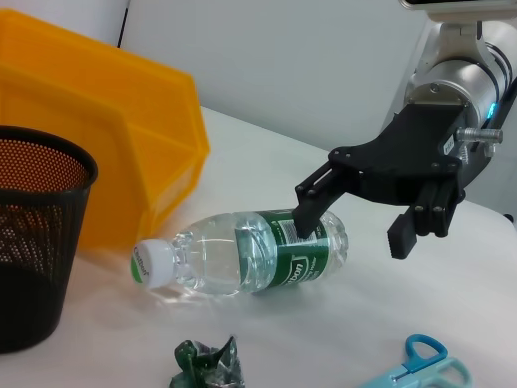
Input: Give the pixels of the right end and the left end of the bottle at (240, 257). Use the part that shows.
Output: (349, 249) and (131, 264)
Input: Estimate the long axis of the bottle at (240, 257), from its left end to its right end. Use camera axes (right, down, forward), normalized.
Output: x=0.86, y=-0.01, z=0.52
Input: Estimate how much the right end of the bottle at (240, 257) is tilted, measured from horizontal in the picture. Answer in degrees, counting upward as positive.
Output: 4
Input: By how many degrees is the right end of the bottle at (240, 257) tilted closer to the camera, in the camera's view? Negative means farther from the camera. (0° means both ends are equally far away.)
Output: -30
